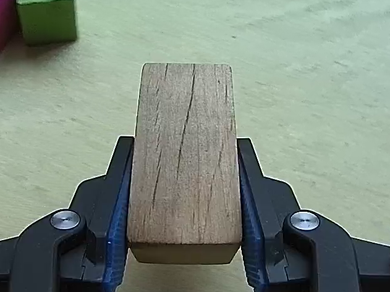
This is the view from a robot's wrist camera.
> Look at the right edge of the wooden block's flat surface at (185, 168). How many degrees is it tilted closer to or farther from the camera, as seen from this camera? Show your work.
Normal (right, down, forward): x=0.06, y=-0.45, z=-0.89
Result: Farther by 3°.
